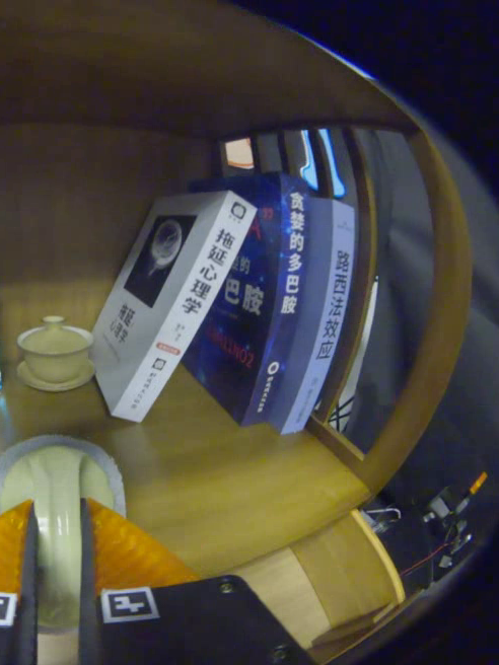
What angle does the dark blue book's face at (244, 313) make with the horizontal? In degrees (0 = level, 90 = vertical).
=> 90 degrees
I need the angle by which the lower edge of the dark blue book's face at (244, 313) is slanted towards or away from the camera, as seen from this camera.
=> away by 1 degree
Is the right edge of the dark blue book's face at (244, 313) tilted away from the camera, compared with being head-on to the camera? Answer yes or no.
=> no
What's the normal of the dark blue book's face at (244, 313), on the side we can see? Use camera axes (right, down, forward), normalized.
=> [-0.77, 0.03, -0.63]
